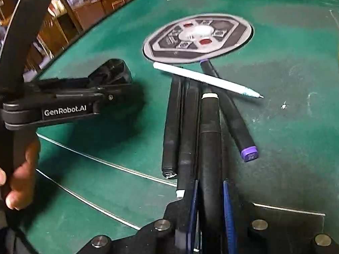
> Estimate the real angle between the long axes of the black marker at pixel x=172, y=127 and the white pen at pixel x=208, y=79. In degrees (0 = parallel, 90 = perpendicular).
54°
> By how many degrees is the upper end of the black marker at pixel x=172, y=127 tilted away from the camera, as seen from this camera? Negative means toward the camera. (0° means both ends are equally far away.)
41
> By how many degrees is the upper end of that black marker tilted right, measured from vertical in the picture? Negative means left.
5
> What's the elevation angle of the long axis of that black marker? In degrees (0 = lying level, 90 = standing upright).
1°
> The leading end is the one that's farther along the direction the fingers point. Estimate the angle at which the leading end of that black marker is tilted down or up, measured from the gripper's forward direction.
38° up
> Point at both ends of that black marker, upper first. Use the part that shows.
x=178, y=75 and x=168, y=178
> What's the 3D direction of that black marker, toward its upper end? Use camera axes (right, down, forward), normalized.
(0.08, -0.78, 0.62)
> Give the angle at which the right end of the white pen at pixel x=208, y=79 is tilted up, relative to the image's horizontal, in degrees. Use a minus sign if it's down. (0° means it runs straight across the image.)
-17
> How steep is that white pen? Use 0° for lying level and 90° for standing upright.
0°
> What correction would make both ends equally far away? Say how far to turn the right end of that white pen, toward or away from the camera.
turn it 33° away from the camera
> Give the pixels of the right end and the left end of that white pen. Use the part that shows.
x=263, y=97 and x=153, y=64
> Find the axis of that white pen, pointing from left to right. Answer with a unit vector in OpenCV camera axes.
(0.73, 0.36, -0.59)
